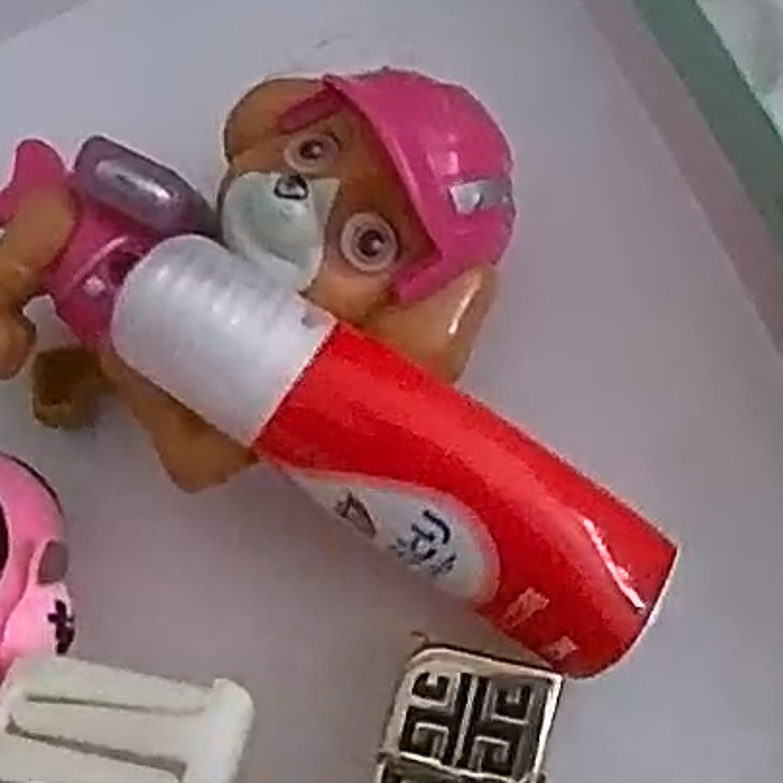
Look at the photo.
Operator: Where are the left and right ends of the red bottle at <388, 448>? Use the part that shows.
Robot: <133, 269> and <642, 631>
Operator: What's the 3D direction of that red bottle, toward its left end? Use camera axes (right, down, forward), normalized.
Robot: x=-0.82, y=-0.58, z=0.01
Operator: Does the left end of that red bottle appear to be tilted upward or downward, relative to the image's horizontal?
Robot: Up.
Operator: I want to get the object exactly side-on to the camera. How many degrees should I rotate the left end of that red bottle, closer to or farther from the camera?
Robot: Turn it farther from the camera by 1°.
